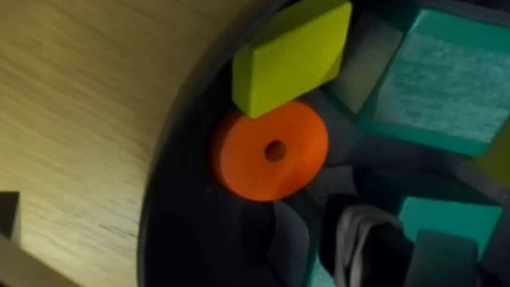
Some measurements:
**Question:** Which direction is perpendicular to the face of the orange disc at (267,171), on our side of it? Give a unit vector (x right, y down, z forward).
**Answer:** (0.35, 0.40, -0.85)

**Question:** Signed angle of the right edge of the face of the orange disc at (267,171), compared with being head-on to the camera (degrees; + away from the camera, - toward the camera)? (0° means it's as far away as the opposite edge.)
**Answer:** 24

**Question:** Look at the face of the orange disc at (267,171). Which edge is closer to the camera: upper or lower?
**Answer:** the upper edge

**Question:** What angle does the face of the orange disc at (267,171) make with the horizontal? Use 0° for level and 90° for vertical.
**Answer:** 6°

